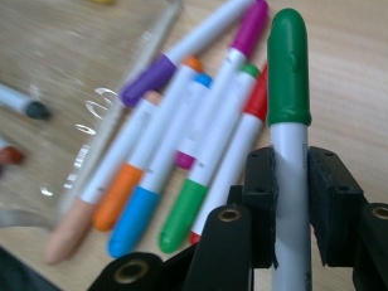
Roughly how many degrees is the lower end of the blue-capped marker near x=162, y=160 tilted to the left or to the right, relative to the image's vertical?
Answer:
25° to the left.
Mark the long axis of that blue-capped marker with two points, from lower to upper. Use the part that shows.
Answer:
x=117, y=257 and x=203, y=73
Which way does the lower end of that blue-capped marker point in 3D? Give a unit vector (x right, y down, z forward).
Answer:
(-0.40, 0.91, -0.08)
